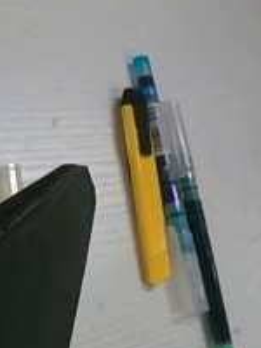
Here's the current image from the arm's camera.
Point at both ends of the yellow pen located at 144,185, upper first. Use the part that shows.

129,89 and 159,284

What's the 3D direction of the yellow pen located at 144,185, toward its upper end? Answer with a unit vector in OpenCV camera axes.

x=-0.15, y=-0.95, z=0.27

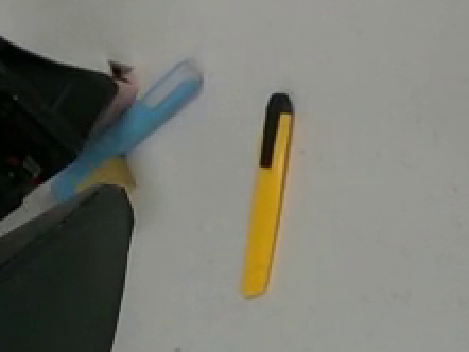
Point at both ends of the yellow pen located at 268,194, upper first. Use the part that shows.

282,93 and 253,298

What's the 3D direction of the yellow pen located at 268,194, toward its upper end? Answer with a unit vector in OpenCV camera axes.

x=0.14, y=-0.99, z=0.00

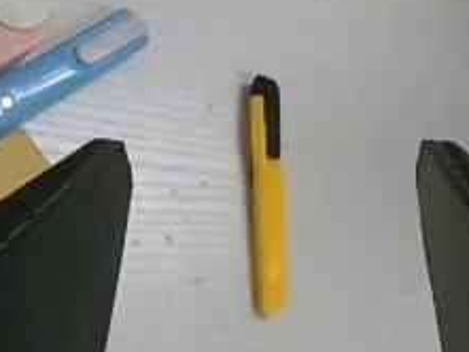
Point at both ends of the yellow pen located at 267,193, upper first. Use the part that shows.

261,77 and 273,314

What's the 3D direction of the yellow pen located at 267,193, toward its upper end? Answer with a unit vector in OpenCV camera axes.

x=-0.04, y=-0.98, z=0.21

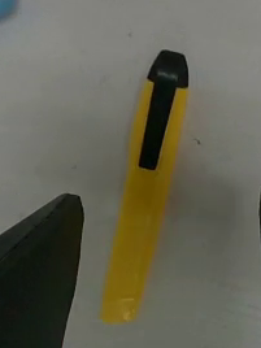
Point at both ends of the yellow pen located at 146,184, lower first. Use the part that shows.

118,324 and 172,51

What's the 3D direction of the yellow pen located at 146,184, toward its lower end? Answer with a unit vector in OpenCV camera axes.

x=-0.17, y=0.91, z=0.37

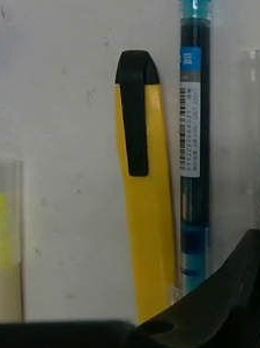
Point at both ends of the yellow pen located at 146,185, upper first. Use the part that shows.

132,51 and 160,318

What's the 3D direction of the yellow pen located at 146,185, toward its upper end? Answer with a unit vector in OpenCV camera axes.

x=-0.10, y=-0.97, z=-0.20

